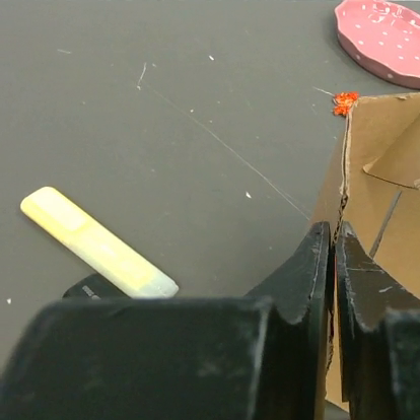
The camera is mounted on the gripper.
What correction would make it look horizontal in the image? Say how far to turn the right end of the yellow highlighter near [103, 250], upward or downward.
turn it upward by 38°

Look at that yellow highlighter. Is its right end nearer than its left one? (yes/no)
yes

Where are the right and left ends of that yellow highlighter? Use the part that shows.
[168, 301] and [31, 193]

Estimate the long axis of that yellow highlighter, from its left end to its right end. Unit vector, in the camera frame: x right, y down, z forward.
(0.76, 0.60, -0.26)

